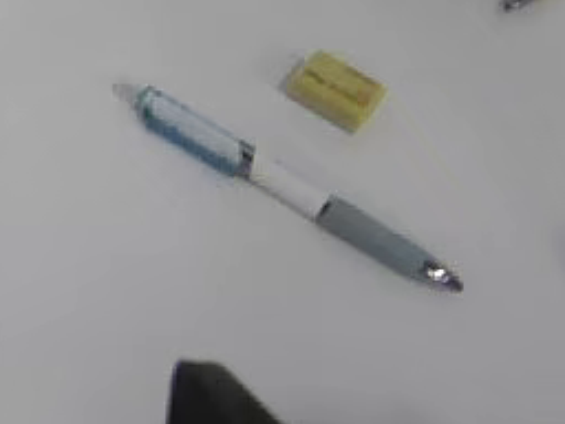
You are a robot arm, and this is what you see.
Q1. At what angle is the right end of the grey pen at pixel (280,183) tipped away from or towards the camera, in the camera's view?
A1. Towards the camera by 6 degrees

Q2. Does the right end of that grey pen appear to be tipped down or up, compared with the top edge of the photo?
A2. Down

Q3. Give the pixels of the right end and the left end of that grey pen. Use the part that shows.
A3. (461,289) and (116,88)

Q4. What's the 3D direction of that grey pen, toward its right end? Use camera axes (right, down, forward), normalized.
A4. x=0.85, y=0.52, z=-0.09

